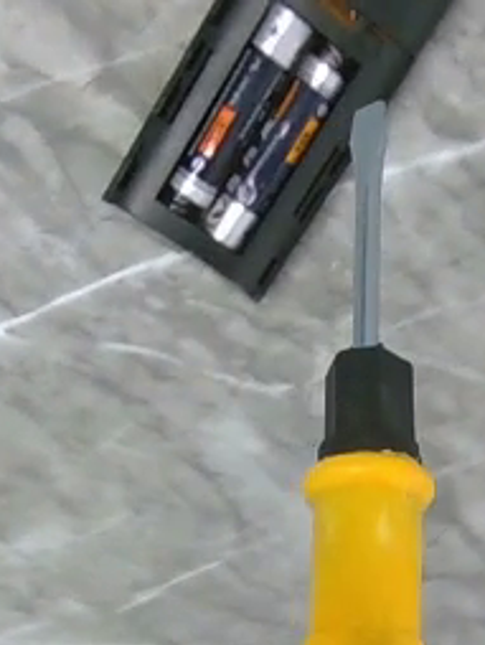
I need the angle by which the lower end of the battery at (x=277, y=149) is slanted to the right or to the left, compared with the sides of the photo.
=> to the left by 32 degrees
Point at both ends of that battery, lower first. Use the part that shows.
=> (x=218, y=242) and (x=339, y=52)
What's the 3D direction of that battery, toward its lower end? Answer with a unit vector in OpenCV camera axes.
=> x=-0.56, y=0.81, z=0.17
